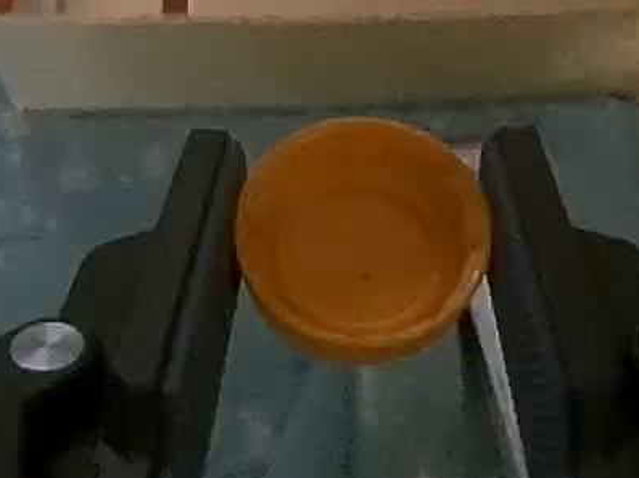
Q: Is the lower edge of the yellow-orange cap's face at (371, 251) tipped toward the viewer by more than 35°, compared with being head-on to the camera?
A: no
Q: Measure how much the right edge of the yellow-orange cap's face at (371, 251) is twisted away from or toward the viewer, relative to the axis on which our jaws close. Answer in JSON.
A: {"direction": "none", "degrees": 0}
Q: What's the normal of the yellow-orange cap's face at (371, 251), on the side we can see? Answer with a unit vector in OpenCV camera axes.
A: x=-0.04, y=-0.24, z=-0.97
